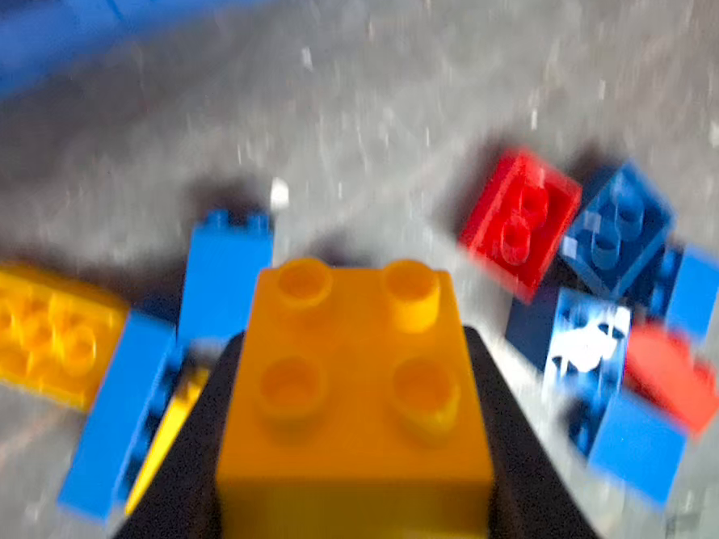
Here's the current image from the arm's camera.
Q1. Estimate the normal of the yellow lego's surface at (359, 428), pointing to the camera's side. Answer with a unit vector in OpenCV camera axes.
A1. x=0.03, y=-0.67, z=-0.74

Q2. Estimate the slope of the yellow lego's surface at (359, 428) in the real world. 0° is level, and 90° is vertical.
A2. 55°

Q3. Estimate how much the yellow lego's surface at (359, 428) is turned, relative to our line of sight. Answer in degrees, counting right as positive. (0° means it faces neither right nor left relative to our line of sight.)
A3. 2

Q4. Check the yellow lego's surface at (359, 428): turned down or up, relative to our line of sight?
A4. up

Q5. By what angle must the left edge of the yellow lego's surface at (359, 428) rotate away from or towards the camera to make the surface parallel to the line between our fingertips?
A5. turn it 1° away from the camera

